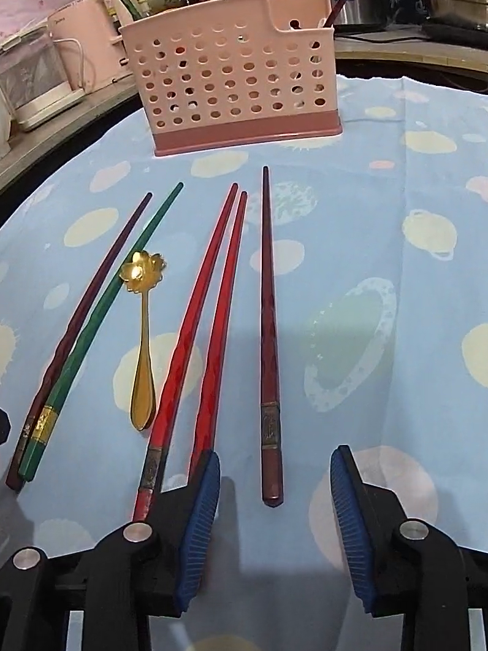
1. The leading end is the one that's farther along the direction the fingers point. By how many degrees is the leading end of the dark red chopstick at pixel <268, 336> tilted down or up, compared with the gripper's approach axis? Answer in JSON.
{"direction": "up", "degrees": 41}
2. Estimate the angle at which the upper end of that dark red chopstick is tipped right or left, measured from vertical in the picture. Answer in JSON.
{"direction": "left", "degrees": 1}
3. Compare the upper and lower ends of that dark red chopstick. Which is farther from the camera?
upper
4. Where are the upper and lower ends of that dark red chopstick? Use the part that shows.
<265, 166> and <272, 507>
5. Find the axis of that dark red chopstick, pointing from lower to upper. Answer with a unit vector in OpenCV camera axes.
(0.02, -0.76, 0.64)
